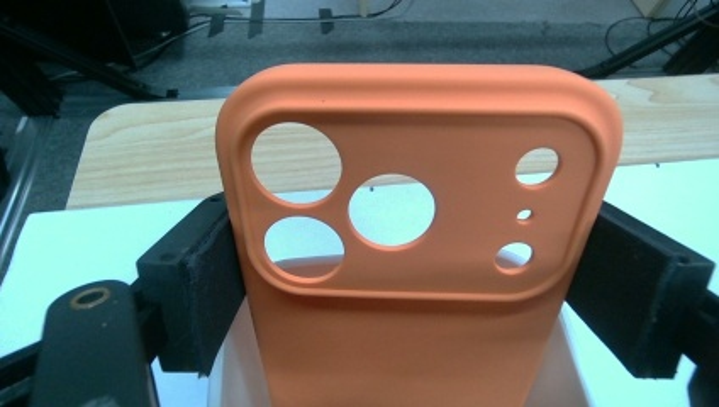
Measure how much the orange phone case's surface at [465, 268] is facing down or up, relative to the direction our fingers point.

10 degrees down

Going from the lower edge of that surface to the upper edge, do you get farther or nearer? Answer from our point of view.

nearer

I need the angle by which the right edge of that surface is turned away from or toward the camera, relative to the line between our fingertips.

2 degrees toward the camera

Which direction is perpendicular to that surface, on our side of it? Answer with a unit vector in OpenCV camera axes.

x=-0.03, y=0.46, z=-0.89

